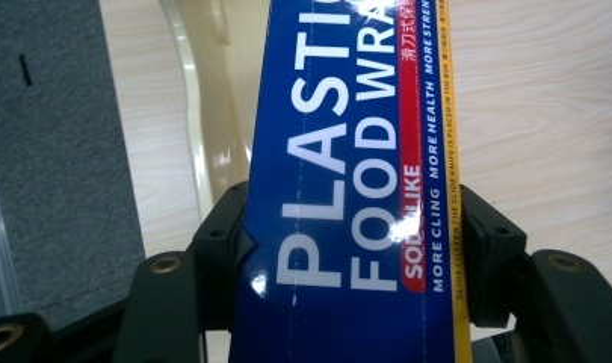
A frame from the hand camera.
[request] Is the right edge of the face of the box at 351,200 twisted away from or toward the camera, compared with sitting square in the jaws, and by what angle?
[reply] 1° toward
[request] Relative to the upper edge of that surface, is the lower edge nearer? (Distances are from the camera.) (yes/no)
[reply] Yes
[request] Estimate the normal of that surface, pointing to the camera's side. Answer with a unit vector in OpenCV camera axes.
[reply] x=-0.05, y=-0.27, z=-0.96
